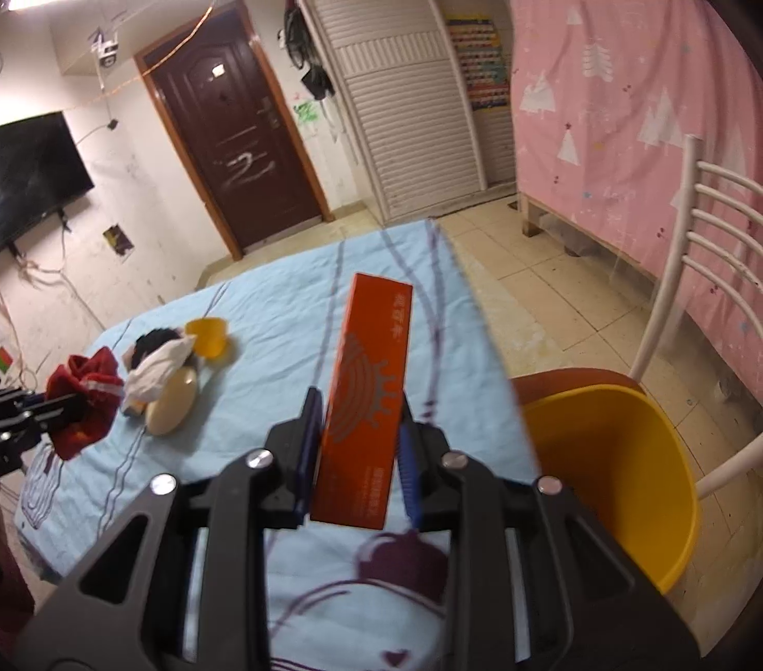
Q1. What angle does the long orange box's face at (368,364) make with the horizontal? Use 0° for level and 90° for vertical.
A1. 34 degrees

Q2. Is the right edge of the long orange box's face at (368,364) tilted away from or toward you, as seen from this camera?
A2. Away

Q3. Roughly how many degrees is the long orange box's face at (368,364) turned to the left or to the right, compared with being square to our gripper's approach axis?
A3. 11 degrees right

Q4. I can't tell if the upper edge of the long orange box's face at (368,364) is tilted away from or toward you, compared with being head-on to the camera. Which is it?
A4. Away

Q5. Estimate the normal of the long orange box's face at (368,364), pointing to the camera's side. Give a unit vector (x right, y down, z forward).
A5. x=0.22, y=-0.40, z=-0.89

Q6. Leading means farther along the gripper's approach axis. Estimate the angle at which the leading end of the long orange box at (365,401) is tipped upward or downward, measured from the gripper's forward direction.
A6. 51 degrees up

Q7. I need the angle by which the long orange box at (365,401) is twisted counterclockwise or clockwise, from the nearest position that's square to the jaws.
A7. 9 degrees CW

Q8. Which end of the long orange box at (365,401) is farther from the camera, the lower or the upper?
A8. Upper

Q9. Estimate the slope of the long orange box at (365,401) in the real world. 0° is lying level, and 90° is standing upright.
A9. 20 degrees

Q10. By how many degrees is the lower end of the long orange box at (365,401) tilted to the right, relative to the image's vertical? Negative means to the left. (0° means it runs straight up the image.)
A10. -7

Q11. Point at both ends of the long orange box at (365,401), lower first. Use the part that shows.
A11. (348,526) and (380,275)

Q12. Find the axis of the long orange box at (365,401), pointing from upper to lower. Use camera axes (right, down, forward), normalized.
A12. x=-0.10, y=0.92, z=-0.39

